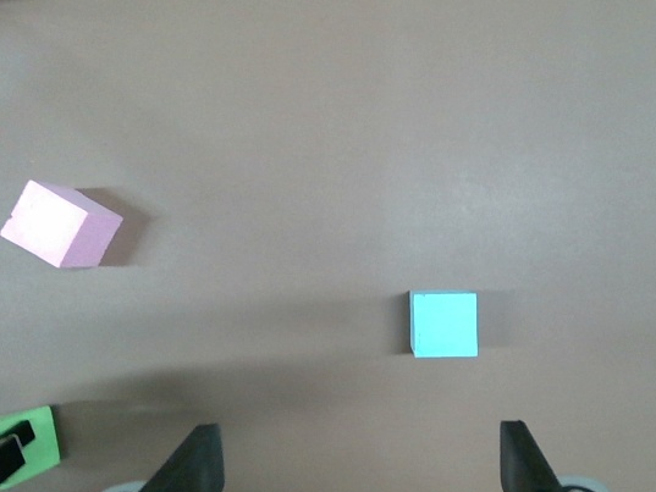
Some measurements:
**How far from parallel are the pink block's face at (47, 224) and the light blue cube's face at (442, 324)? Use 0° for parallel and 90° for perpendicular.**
0 degrees

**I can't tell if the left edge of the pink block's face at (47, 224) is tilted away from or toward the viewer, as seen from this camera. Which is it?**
away

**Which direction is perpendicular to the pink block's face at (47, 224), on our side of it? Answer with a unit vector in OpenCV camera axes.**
x=-0.14, y=-0.03, z=-0.99

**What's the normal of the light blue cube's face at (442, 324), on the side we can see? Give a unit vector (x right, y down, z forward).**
x=-0.14, y=-0.03, z=-0.99

